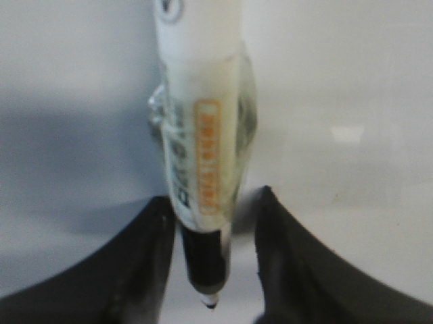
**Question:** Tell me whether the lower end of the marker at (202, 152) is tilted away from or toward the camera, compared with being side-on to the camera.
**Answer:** Away from the camera.

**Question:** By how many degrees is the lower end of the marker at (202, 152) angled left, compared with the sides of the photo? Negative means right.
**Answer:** -2

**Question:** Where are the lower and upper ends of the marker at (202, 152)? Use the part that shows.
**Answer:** (207, 308) and (196, 0)

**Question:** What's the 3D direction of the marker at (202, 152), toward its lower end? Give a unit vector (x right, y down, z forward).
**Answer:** [0.00, 0.81, 0.59]

